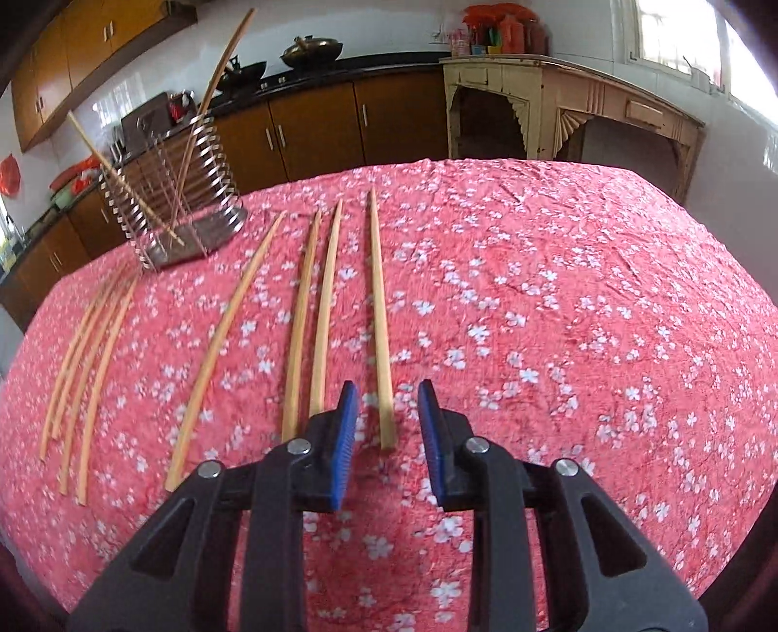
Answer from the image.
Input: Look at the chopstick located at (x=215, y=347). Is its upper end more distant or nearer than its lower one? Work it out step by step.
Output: Ends: upper (x=285, y=211); lower (x=171, y=492)
Axis, lower to upper (right, down, forward): (0.02, -0.74, 0.67)
Result: More distant
